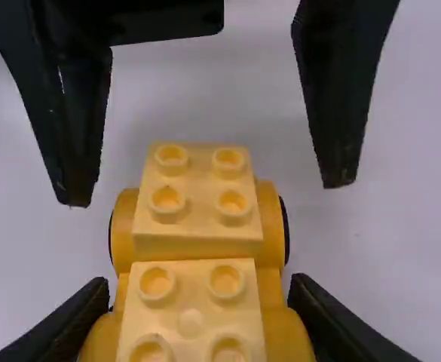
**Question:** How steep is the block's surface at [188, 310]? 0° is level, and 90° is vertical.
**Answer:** 5 deg.

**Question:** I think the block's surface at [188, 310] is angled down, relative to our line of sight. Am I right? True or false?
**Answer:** False.

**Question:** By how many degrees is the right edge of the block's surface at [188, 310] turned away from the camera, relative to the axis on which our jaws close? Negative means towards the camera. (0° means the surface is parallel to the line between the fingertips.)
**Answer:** -1

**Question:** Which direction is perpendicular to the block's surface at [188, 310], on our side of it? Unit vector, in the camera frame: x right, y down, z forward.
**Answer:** [0.02, -0.67, -0.75]

